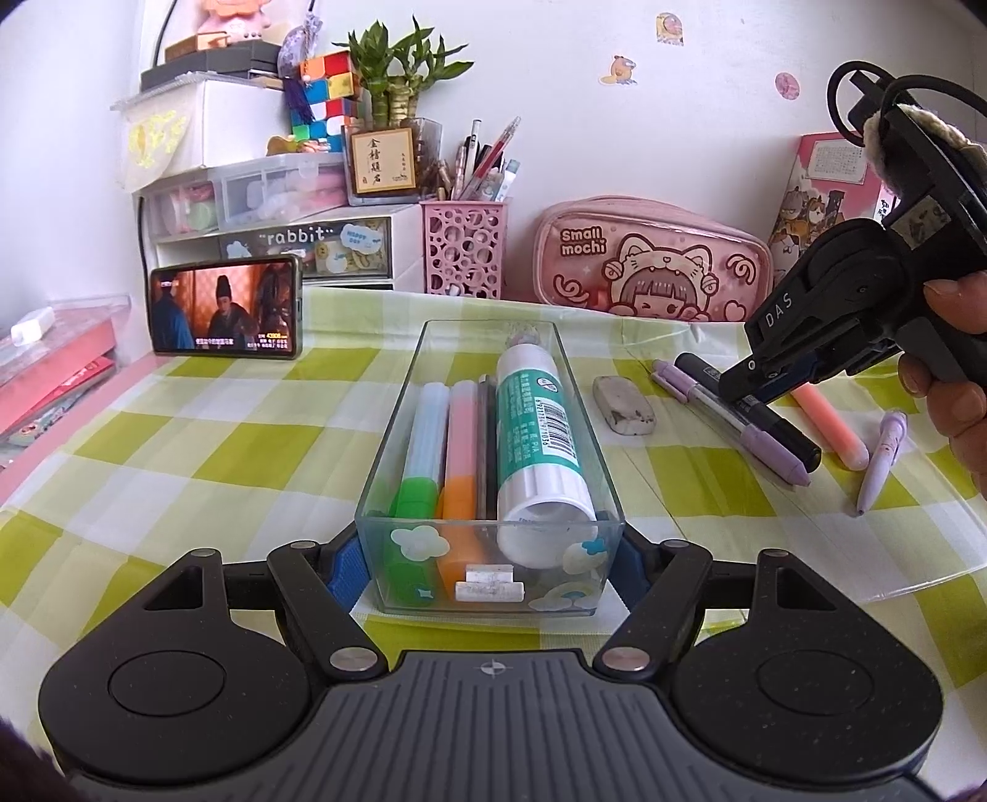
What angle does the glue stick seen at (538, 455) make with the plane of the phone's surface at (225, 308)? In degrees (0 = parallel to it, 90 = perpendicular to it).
73 degrees

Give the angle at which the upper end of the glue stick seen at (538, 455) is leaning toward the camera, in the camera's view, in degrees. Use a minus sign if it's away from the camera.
-57

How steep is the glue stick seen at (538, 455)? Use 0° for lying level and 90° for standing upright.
2 degrees

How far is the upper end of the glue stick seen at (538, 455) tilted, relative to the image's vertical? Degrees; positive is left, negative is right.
8

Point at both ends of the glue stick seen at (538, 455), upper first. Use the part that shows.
(522, 342) and (553, 568)

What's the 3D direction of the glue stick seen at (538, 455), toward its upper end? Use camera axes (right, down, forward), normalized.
[-0.01, -0.51, 0.86]

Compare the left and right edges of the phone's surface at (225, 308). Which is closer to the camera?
The right edge

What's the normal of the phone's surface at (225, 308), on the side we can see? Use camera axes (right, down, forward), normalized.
[-0.11, 0.25, -0.96]

